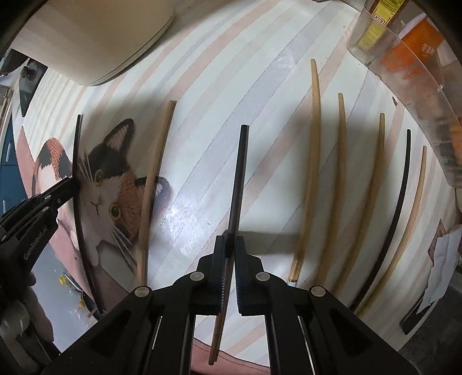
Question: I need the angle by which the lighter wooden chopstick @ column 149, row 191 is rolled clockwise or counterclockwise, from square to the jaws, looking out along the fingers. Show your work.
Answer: Ends: upper column 173, row 100; lower column 141, row 285
Axis, lower to upper (right, down, forward): x=0.24, y=-0.97, z=-0.05
Fingers: x=-0.01, y=-0.21, z=0.98
Result: 14° clockwise

